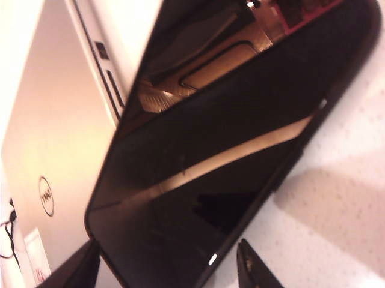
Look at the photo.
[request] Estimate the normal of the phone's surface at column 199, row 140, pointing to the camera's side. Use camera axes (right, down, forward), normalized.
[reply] x=-0.60, y=0.06, z=-0.79
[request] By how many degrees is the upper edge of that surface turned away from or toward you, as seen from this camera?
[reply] toward me by 4°
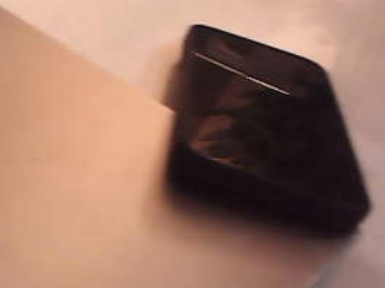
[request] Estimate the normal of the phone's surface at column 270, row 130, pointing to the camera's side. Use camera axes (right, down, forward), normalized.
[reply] x=0.36, y=-0.81, z=-0.46
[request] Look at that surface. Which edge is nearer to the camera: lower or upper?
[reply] the lower edge
